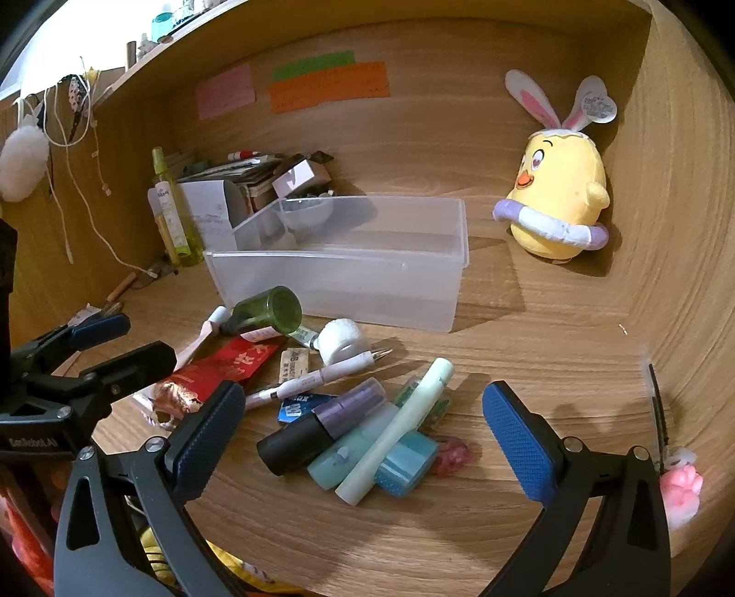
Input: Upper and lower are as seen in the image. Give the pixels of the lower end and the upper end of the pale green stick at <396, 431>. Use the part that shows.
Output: <340, 498> and <447, 360>
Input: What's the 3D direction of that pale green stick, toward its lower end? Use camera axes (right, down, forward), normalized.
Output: (-0.62, 0.67, -0.42)
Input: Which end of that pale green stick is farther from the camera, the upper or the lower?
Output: the upper end
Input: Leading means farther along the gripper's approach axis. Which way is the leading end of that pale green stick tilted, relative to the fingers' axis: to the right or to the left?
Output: to the right
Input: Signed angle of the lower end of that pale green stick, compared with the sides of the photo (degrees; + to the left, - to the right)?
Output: 38
